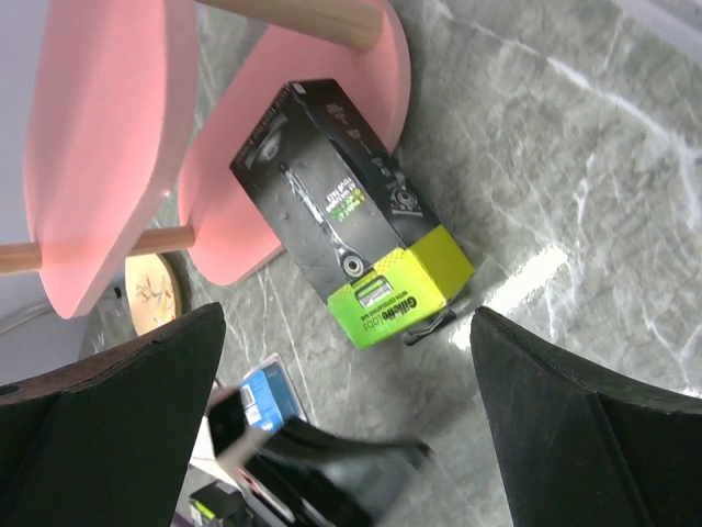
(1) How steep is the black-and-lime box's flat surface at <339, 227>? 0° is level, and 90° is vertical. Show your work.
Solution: Normal (right, down, forward): (-0.56, 0.33, -0.76)
Up: (-0.69, 0.15, -0.71)
Result: 13 degrees
